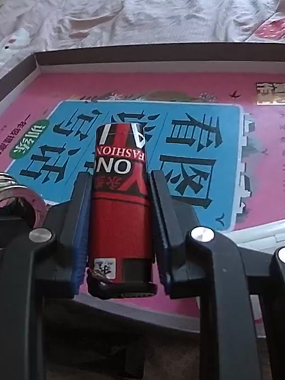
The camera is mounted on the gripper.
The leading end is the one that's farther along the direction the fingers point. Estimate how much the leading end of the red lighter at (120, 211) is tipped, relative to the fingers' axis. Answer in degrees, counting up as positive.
29

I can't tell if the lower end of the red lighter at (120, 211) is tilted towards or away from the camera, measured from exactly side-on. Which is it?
Towards the camera

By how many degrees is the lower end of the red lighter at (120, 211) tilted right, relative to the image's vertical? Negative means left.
0

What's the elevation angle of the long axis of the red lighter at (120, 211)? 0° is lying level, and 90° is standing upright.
8 degrees

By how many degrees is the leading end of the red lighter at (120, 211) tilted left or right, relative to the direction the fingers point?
0 degrees

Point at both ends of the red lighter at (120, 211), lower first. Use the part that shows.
(119, 299) and (120, 123)

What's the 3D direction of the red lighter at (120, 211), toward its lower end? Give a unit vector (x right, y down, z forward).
x=0.04, y=0.87, z=-0.49

